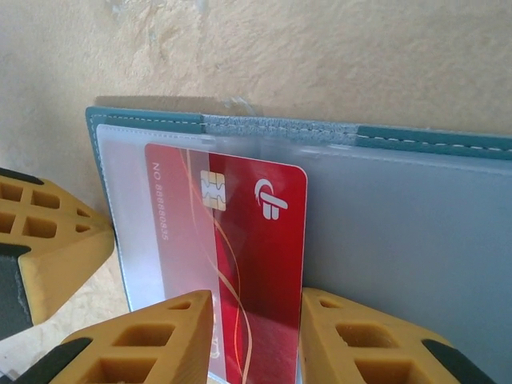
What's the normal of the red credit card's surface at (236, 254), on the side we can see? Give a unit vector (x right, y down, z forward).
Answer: x=-0.54, y=0.30, z=-0.78
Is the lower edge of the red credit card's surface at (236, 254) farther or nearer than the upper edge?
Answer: Farther
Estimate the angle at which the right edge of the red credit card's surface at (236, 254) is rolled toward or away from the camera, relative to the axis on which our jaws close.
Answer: 32 deg toward the camera
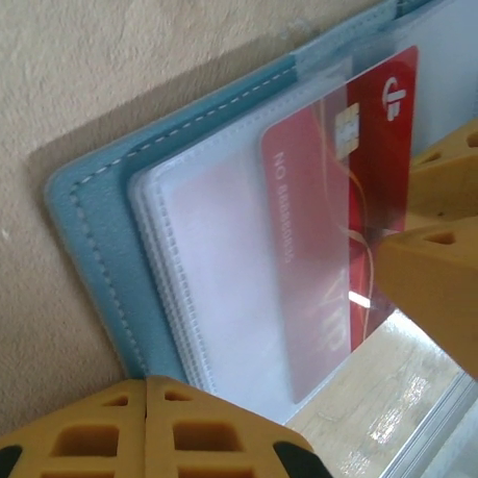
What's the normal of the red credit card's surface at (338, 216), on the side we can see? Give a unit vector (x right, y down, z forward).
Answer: x=0.69, y=0.30, z=-0.66
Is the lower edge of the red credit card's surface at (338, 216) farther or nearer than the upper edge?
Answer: Farther
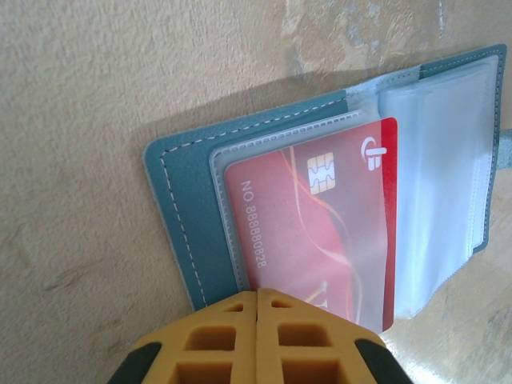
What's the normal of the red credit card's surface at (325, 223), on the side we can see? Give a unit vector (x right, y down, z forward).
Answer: x=0.38, y=0.33, z=-0.87
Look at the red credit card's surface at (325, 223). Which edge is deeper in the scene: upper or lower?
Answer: The lower edge
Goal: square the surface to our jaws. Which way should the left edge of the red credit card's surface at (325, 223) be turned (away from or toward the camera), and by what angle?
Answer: Turn it 22 deg away from the camera
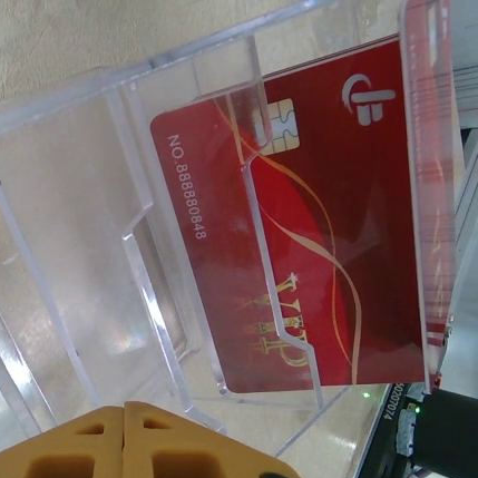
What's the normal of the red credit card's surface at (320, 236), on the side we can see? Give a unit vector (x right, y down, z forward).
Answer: x=-0.21, y=0.44, z=-0.87
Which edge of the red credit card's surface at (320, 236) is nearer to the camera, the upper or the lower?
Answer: The upper edge
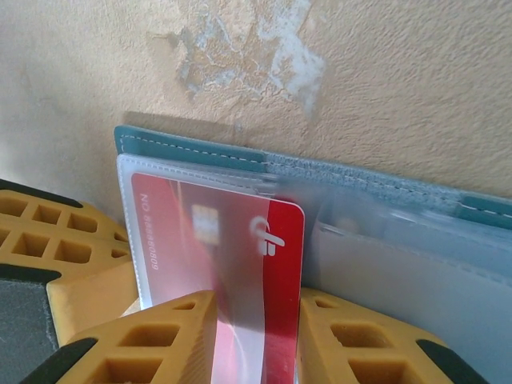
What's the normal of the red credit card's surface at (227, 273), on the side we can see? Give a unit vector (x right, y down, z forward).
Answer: x=-0.44, y=0.34, z=-0.83
